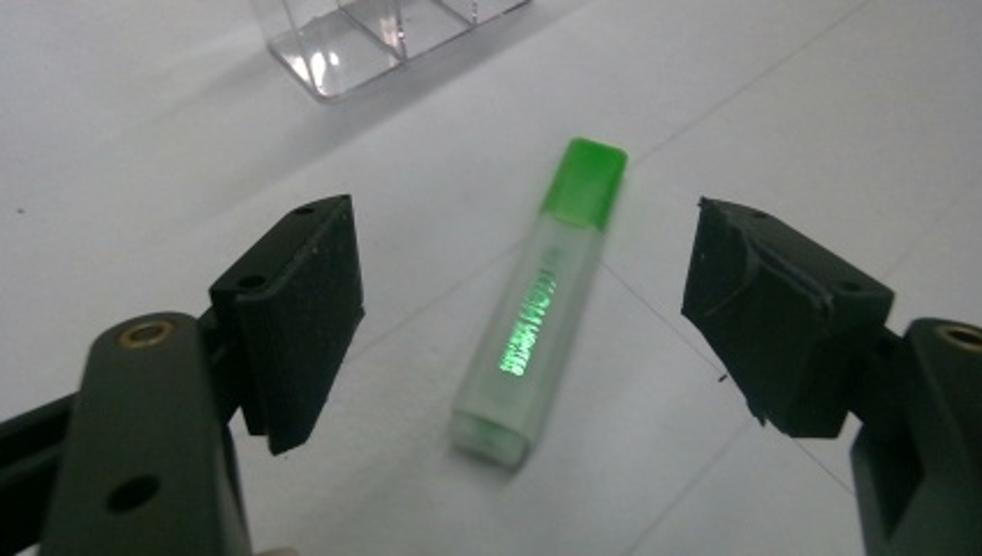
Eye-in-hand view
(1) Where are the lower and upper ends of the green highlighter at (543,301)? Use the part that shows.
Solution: (485,460) and (600,143)
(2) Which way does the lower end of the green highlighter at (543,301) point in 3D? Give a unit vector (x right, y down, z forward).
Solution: (-0.35, 0.81, -0.47)
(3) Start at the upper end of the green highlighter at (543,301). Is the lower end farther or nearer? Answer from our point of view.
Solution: nearer
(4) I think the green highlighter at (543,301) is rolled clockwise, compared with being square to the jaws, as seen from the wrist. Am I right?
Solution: yes
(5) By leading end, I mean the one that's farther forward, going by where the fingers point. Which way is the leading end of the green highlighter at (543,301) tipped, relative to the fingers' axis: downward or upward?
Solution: up
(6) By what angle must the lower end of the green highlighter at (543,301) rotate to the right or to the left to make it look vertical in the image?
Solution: turn it 20° right
